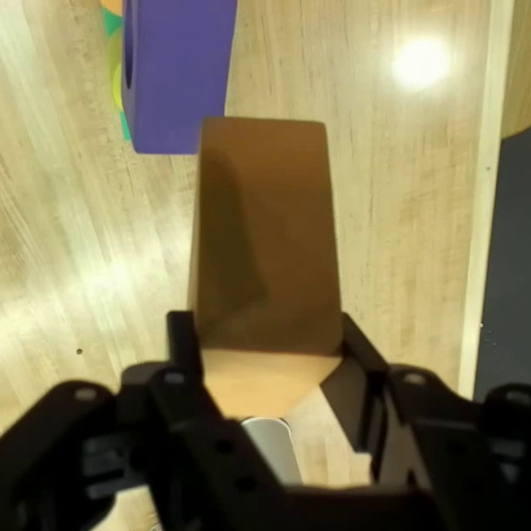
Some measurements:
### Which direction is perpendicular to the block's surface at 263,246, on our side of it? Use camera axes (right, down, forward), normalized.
[0.18, -0.44, -0.88]

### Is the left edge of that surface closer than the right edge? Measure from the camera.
yes

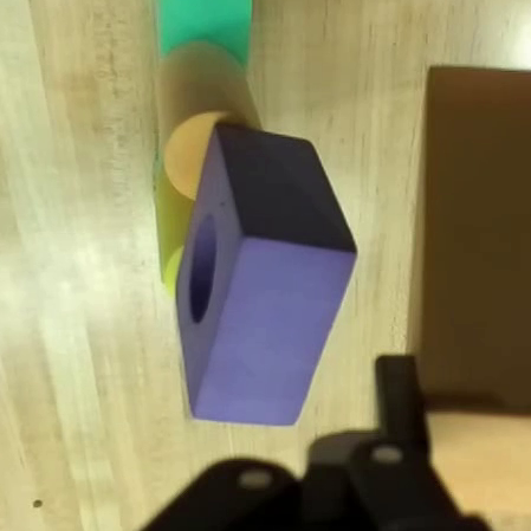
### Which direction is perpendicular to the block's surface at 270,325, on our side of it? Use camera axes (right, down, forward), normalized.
[0.13, 0.55, -0.82]

